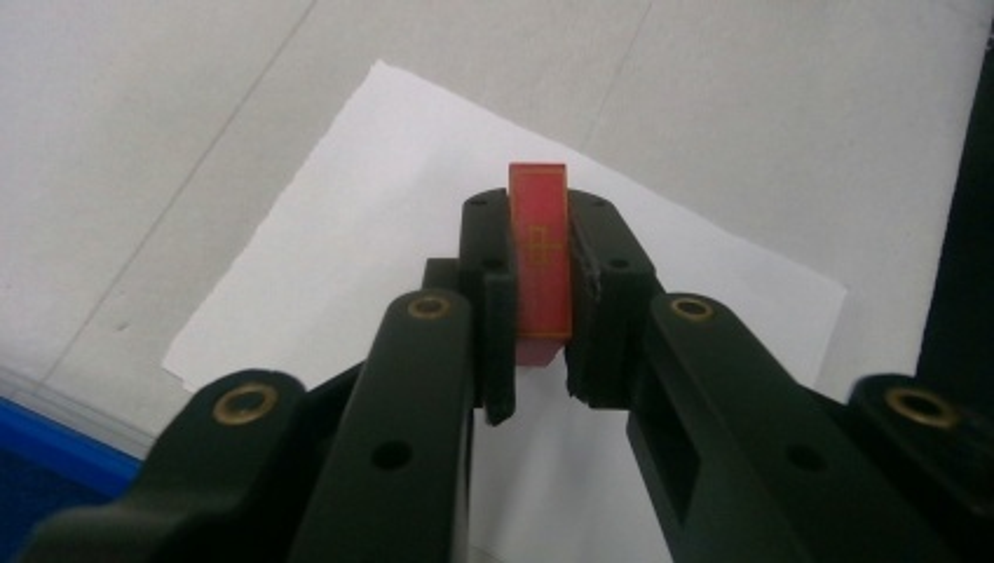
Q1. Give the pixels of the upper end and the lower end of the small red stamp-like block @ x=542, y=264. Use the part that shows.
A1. x=535, y=163 and x=549, y=364

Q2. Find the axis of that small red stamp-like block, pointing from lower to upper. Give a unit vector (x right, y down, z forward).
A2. (-0.05, -0.97, 0.23)

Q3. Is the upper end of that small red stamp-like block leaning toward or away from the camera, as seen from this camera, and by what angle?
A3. away by 15°

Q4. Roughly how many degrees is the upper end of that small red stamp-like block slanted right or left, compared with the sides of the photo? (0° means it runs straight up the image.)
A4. left by 4°

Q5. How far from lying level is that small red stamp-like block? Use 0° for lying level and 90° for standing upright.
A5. 1°

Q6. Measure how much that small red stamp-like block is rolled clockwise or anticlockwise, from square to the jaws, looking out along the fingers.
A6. anticlockwise by 3°

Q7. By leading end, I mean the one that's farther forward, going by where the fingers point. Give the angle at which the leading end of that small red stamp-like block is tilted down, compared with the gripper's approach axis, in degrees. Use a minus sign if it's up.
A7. -59

